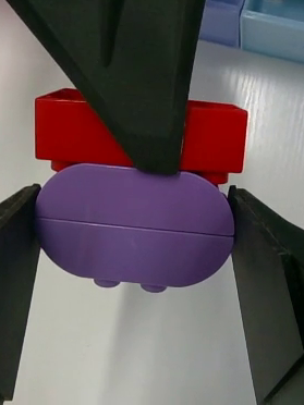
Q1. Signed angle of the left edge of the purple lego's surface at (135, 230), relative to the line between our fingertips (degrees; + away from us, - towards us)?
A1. 3

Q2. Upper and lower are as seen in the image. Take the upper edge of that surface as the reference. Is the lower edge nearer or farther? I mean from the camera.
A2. Farther

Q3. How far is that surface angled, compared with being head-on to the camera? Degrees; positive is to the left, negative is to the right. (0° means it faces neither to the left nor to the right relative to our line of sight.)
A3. 6

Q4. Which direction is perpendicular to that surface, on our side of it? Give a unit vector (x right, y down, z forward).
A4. [-0.05, 0.34, -0.94]

